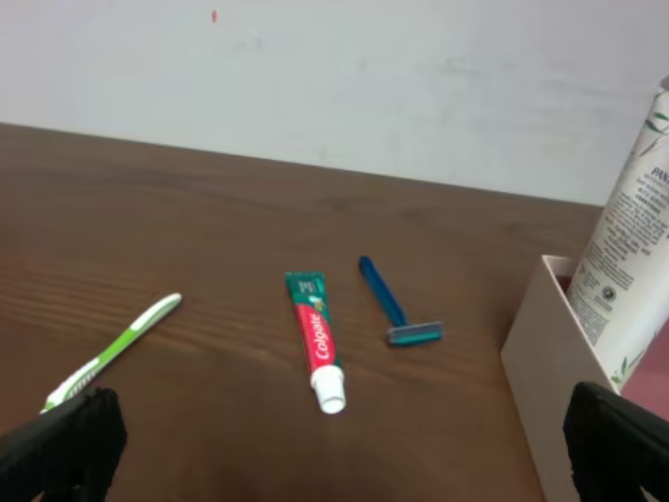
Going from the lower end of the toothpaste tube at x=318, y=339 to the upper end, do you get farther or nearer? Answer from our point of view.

farther

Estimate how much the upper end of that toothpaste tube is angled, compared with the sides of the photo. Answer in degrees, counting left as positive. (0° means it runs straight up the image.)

12

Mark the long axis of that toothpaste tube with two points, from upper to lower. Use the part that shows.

x=303, y=269 and x=333, y=413

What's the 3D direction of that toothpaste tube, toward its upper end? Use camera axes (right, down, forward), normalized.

(-0.18, -0.55, 0.82)

